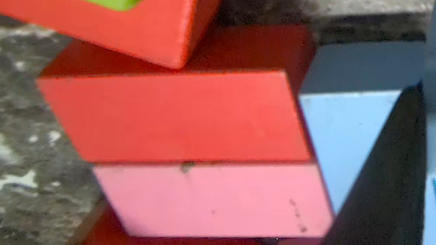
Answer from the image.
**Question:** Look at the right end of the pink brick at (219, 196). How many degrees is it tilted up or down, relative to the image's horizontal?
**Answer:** down by 1°

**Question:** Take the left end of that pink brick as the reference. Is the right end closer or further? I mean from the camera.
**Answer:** closer

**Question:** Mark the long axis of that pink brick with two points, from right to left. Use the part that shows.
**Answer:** (335, 198) and (83, 193)

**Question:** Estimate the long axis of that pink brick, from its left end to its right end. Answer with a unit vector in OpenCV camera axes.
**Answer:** [0.86, 0.12, -0.49]

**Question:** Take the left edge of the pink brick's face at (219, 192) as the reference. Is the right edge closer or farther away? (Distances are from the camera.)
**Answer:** closer

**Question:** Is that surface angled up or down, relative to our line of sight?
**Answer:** down

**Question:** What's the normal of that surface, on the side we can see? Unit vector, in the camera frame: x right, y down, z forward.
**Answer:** [-0.40, 0.75, -0.53]

